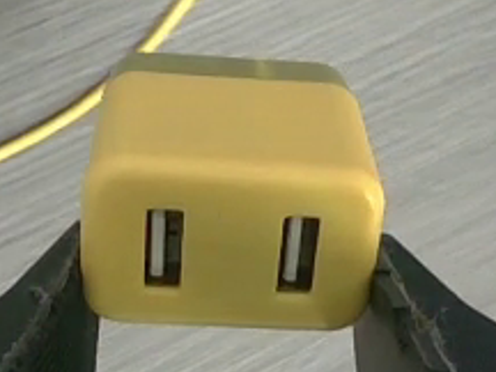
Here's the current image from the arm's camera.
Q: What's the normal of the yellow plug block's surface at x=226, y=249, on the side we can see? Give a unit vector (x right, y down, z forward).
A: [0.01, 0.48, -0.88]
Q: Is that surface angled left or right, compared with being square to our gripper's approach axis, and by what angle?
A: 0°
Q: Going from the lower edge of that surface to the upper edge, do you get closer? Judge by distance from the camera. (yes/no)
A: yes
